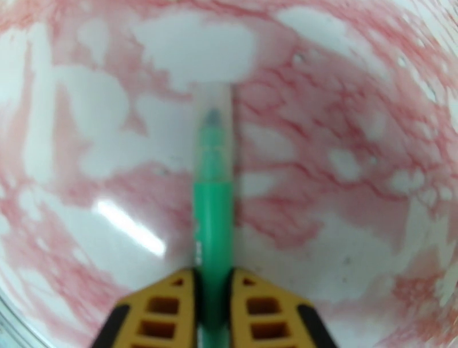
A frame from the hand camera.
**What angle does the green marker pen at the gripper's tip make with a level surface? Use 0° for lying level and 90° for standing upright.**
9°

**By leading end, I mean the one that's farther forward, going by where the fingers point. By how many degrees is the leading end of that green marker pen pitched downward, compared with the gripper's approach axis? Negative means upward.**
-54

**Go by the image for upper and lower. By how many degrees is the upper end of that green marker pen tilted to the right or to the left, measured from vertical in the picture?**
0°

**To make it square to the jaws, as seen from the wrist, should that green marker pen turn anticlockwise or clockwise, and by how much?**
Turn it 1° anticlockwise

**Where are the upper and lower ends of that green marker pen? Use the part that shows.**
[214, 83] and [213, 347]

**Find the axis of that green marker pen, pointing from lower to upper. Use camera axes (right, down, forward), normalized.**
(0.00, -0.99, 0.12)

